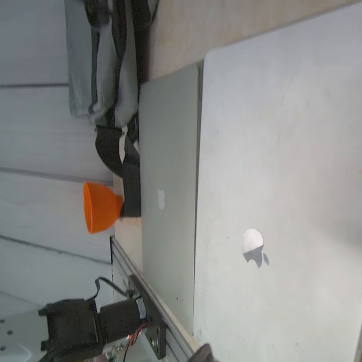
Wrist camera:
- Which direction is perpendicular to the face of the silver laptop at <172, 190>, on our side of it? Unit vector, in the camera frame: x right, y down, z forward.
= x=-0.93, y=0.05, z=-0.37
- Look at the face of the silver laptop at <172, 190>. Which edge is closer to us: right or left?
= the right edge
